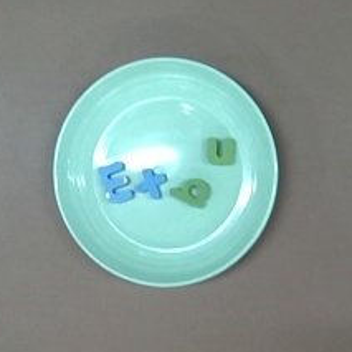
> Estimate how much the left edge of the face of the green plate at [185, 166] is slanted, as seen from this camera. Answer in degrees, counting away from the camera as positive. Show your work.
Normal (right, down, forward): [-0.12, -0.01, -0.99]
Result: 6
